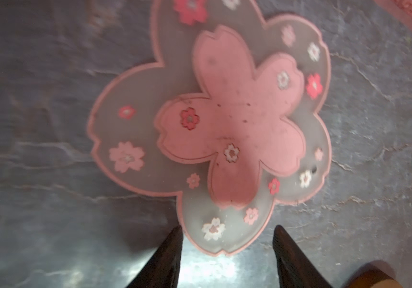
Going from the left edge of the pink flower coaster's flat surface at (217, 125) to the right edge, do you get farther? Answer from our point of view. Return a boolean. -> True
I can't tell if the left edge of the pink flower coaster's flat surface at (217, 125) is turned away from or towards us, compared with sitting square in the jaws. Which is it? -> Towards us
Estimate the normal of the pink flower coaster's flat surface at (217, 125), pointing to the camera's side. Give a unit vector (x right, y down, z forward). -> [0.19, 0.11, -0.98]
